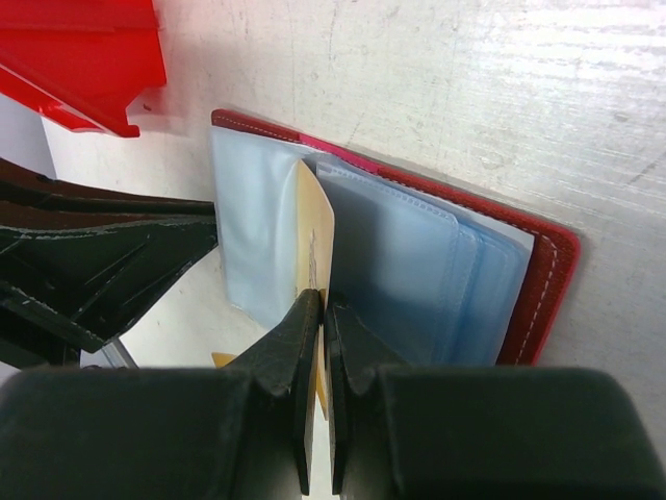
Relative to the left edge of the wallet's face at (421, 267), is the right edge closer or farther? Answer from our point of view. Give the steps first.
Normal (right, down, forward): [-0.68, 0.31, -0.66]
Result: Closer
